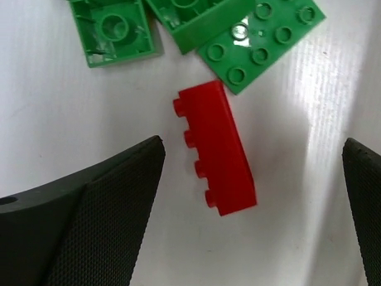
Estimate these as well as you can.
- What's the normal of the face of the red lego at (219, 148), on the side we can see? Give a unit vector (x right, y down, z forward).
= [-0.12, 0.23, -0.97]
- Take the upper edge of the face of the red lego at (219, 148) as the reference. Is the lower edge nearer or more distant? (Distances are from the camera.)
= more distant
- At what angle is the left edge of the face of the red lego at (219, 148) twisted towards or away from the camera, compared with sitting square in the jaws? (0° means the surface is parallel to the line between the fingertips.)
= 6 degrees towards
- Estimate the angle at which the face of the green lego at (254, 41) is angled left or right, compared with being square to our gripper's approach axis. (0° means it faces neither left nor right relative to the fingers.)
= 9 degrees right
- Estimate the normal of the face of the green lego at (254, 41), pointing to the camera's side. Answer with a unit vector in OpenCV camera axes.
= [-0.11, 0.23, -0.97]
